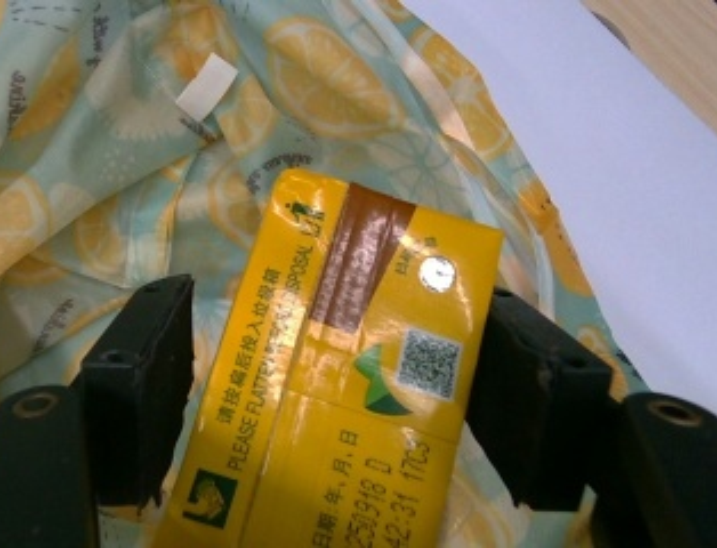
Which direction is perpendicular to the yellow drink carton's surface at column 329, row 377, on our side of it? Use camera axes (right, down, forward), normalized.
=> [0.22, -0.23, -0.95]
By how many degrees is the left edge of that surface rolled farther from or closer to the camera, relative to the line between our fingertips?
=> Closer by 3 deg
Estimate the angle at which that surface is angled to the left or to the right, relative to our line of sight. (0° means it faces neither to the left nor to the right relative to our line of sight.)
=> Right by 10 deg
